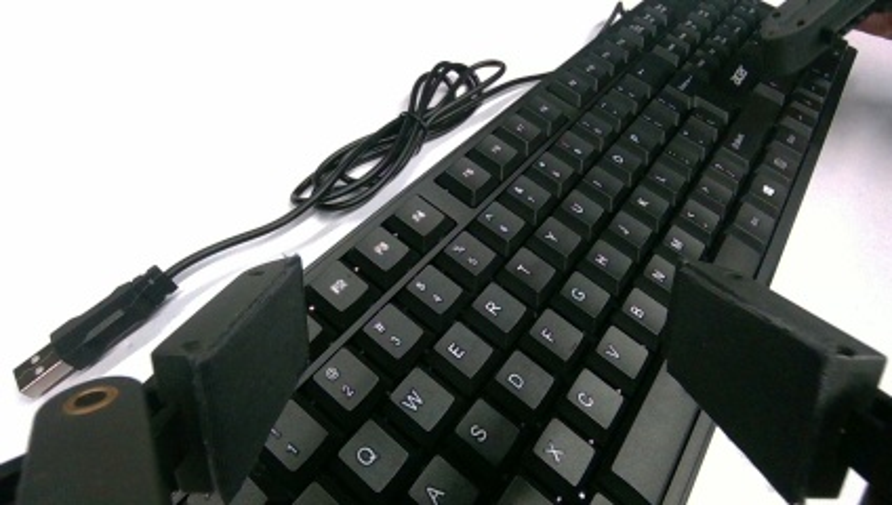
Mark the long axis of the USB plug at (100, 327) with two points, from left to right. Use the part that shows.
(18, 389) and (167, 276)
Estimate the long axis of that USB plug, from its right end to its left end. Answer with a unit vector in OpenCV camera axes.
x=-0.63, y=0.65, z=-0.43
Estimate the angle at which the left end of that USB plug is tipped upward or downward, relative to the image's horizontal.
downward by 37 degrees
